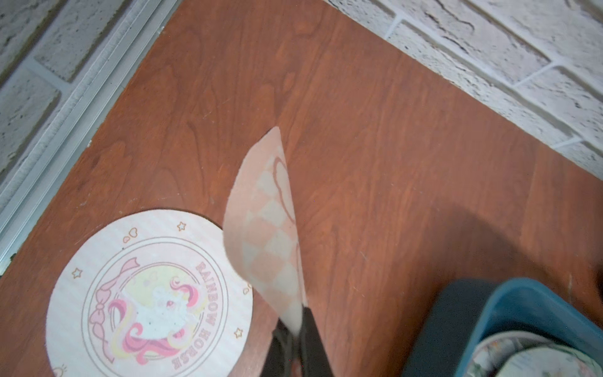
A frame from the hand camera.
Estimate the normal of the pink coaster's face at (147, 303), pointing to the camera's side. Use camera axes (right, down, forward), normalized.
x=0.18, y=-0.13, z=-0.97

